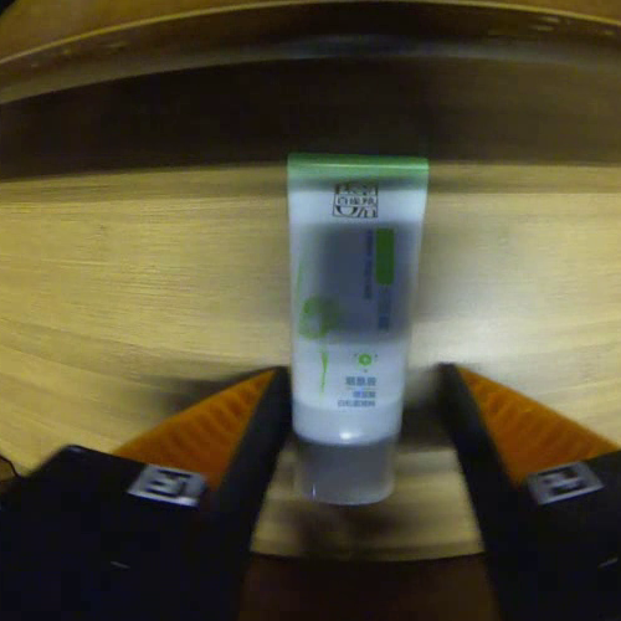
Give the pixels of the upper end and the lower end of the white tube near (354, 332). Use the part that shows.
(363, 154) and (345, 506)

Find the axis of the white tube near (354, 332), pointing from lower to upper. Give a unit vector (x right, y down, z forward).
[0.03, -0.97, -0.24]

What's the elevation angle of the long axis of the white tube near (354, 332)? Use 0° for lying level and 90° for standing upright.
8°

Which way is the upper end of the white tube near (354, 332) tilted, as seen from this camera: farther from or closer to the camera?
closer

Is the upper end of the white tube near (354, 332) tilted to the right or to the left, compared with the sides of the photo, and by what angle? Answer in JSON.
{"direction": "right", "degrees": 3}

